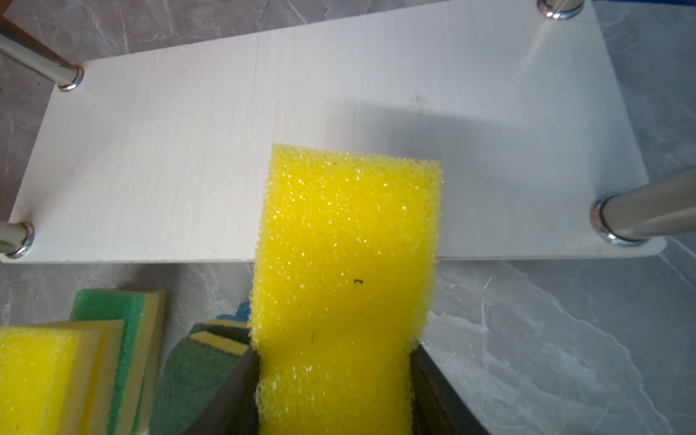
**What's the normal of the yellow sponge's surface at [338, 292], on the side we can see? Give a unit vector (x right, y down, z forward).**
[0.04, -0.15, -0.99]

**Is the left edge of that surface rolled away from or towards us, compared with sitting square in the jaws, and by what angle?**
0 degrees

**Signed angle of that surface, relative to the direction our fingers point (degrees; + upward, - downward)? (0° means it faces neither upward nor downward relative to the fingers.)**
37

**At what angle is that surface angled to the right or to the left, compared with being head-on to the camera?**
0 degrees

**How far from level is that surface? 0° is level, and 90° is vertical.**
11 degrees

